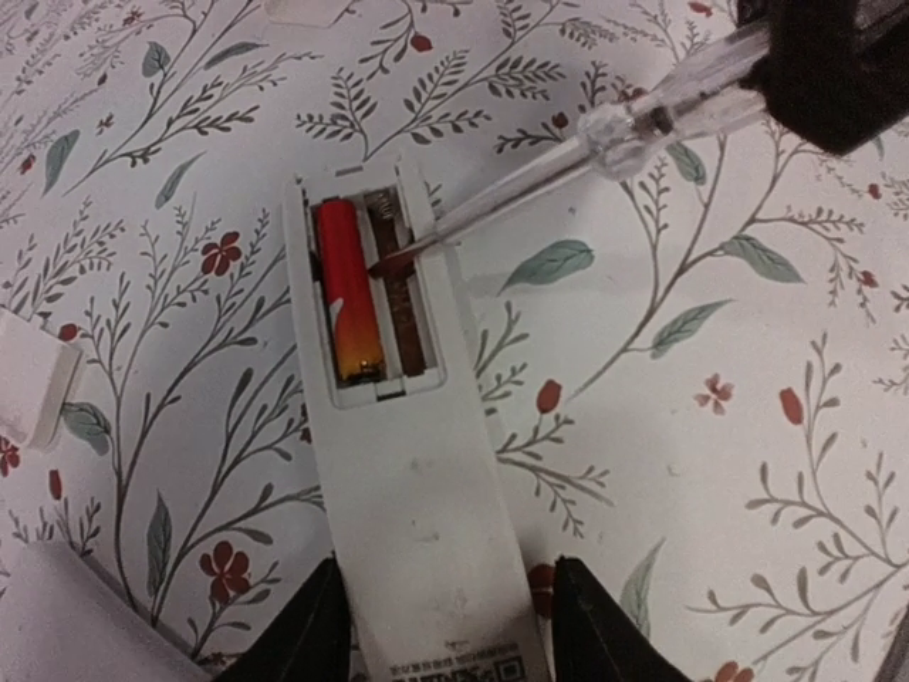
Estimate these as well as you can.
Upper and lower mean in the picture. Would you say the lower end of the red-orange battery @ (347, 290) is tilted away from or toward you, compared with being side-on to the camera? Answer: Toward
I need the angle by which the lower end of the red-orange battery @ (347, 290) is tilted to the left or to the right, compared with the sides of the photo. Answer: 10° right
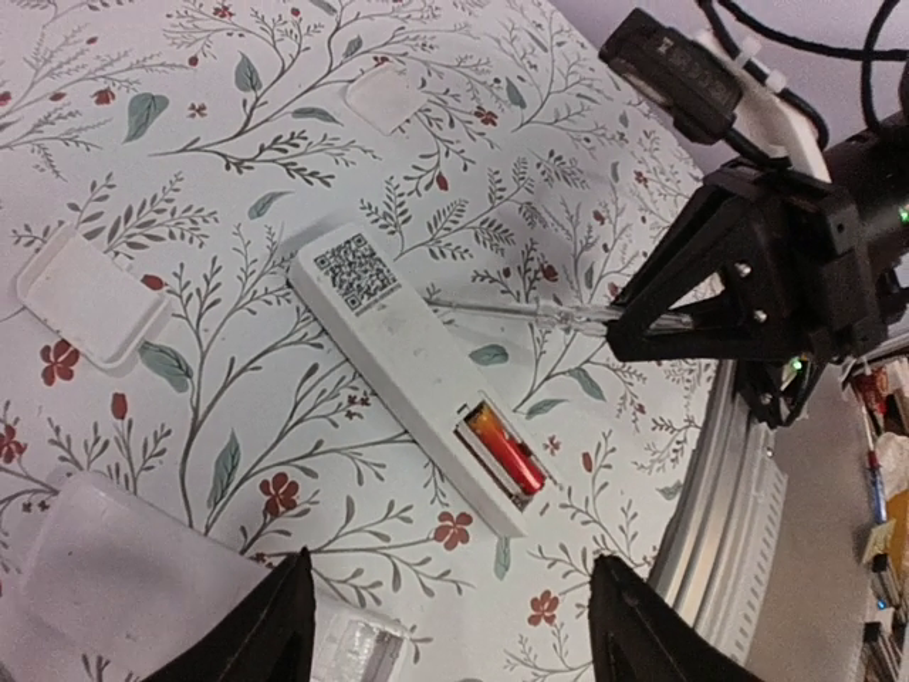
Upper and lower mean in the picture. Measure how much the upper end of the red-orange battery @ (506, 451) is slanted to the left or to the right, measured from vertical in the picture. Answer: 40° left
